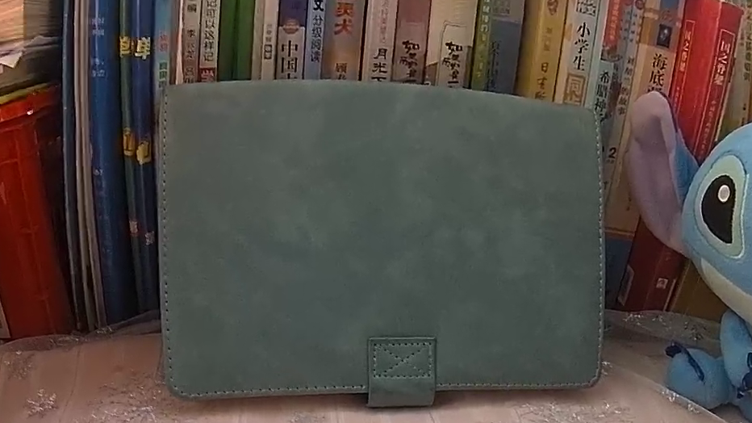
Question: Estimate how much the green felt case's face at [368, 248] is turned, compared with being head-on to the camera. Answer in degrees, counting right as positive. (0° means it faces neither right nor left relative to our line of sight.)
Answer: 10

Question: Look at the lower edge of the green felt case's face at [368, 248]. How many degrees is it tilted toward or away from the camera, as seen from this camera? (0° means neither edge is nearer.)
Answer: 5° toward.

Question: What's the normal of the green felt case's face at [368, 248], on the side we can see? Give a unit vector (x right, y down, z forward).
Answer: x=0.19, y=-0.15, z=-0.97

